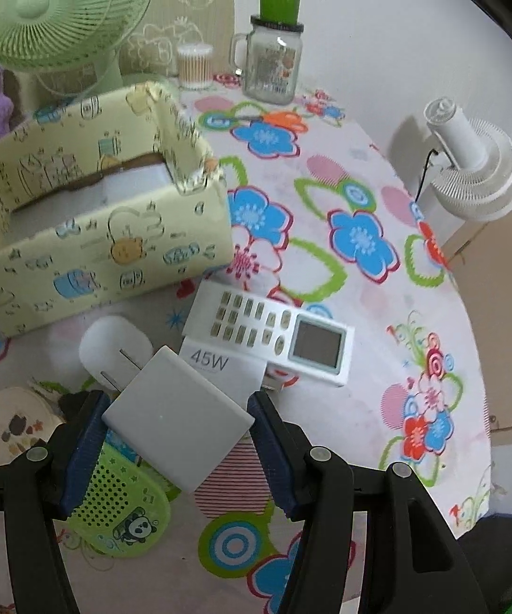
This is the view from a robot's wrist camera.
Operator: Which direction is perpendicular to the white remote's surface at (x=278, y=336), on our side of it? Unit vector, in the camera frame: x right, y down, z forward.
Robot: (0.16, -0.39, -0.91)
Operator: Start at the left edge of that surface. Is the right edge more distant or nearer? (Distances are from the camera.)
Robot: more distant
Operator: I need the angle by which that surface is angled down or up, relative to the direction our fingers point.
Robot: up by 34 degrees
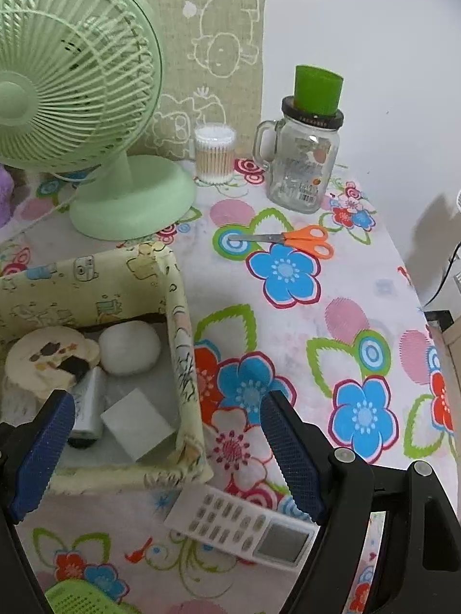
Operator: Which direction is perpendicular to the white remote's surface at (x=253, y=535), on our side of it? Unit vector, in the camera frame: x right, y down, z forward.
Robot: (0.08, -0.50, -0.86)
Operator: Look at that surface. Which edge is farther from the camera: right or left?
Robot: the right edge
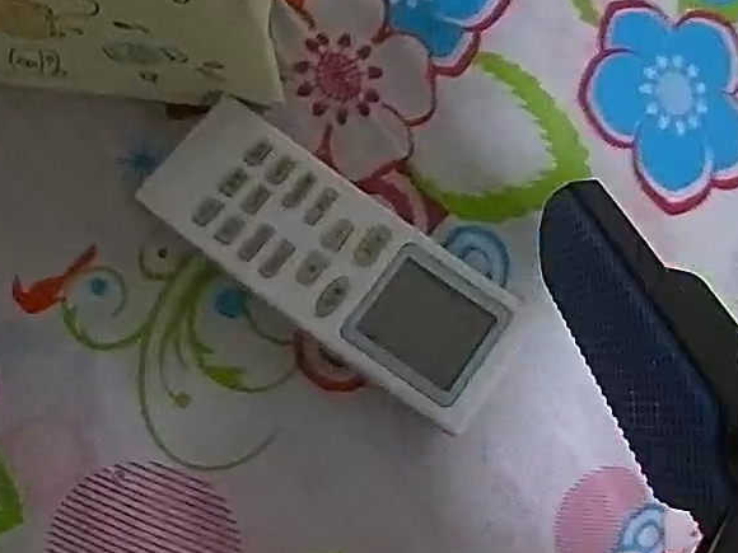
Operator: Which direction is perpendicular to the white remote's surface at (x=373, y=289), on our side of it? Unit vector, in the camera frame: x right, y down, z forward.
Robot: (0.14, -0.15, -0.98)
